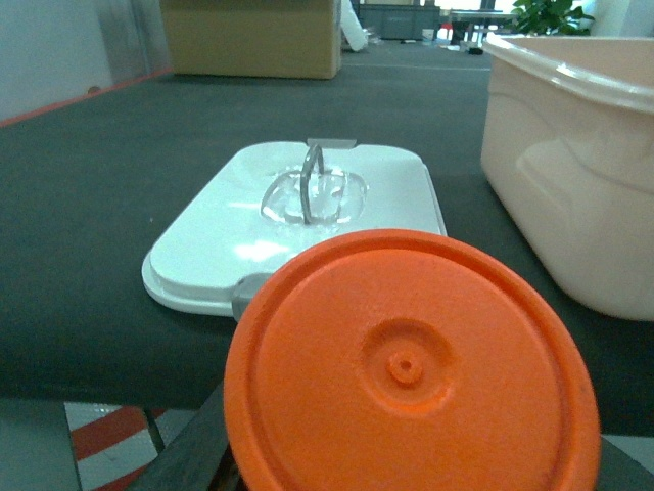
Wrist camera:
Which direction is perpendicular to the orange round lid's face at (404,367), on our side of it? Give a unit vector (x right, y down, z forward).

x=-0.02, y=-0.28, z=-0.96

